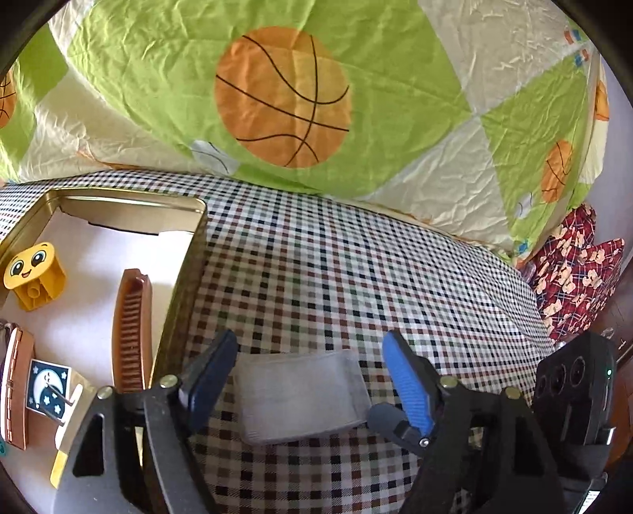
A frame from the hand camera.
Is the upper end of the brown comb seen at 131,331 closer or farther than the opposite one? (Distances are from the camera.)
farther
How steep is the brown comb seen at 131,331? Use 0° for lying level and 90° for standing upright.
0 degrees
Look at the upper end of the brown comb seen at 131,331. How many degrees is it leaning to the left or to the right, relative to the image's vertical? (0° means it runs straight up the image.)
3 degrees to the right
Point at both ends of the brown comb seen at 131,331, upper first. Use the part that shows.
138,269 and 132,394
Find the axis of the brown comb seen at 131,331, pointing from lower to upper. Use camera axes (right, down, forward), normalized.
[-0.34, -0.71, 0.61]
